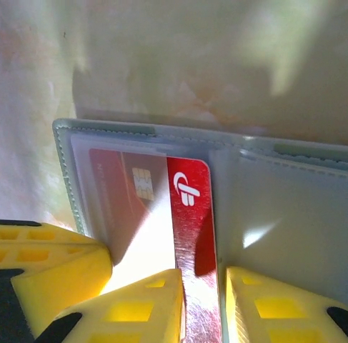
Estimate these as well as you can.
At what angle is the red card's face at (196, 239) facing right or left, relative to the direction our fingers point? 31 degrees left
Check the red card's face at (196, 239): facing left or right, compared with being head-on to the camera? Left
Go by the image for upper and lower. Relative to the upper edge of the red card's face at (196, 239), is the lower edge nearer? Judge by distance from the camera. No
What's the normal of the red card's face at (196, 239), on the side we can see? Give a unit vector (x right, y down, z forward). x=-0.58, y=0.32, z=-0.75
